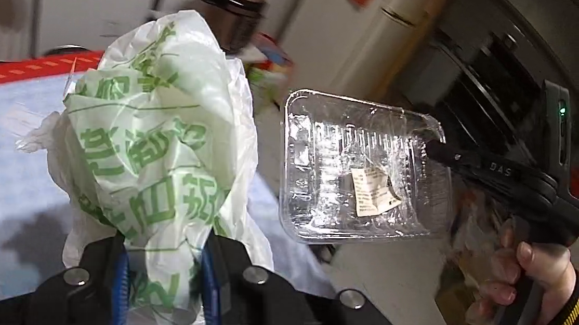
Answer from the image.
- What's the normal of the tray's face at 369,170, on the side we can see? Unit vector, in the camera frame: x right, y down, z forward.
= (0.45, -0.33, -0.83)
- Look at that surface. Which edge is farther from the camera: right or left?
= right
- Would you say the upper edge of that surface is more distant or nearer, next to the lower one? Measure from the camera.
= more distant
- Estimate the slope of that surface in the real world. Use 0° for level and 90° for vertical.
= 21°
